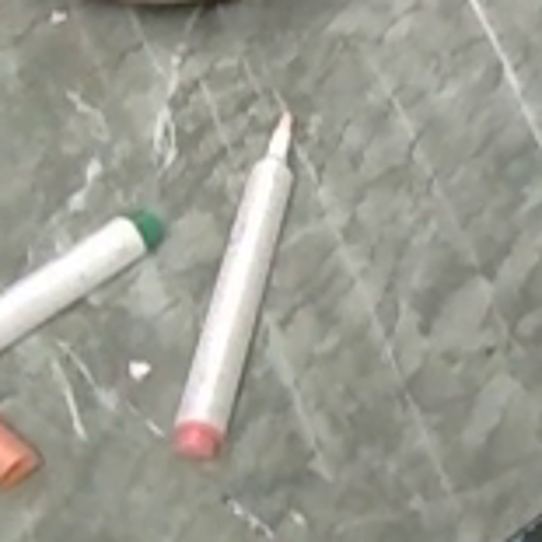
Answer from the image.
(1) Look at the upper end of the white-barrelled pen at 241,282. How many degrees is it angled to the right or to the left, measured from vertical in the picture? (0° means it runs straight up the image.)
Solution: 16° right
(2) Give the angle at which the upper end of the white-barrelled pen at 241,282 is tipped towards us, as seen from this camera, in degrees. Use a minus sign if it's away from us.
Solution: -28
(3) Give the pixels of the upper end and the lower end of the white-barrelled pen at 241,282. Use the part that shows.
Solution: 288,113 and 193,458
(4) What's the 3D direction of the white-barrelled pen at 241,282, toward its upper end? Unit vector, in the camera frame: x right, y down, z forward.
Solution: (0.20, -0.86, 0.47)
